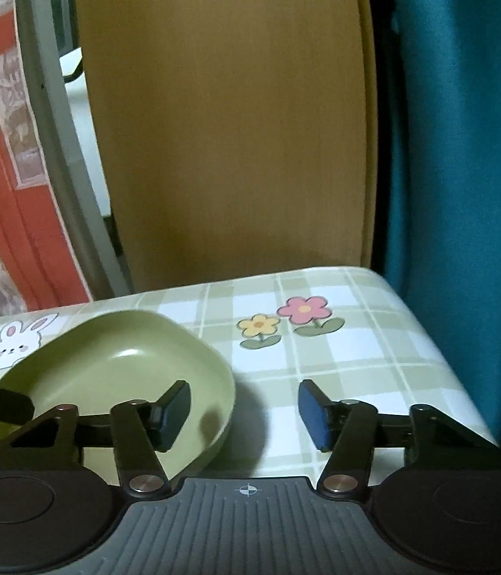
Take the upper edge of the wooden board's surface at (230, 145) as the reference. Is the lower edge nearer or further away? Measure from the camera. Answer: Further away
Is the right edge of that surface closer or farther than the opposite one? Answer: Closer
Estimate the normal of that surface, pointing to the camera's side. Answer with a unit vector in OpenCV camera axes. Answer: x=-0.24, y=0.53, z=-0.81
